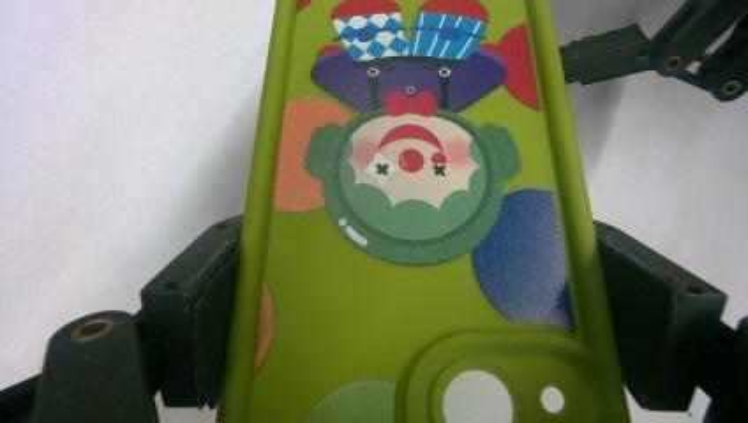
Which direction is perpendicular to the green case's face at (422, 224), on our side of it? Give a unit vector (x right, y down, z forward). (-0.01, -0.34, -0.94)
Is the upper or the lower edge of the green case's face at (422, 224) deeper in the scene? upper
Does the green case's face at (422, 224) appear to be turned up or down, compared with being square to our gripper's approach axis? up
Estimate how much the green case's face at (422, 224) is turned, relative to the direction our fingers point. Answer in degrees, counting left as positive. 1
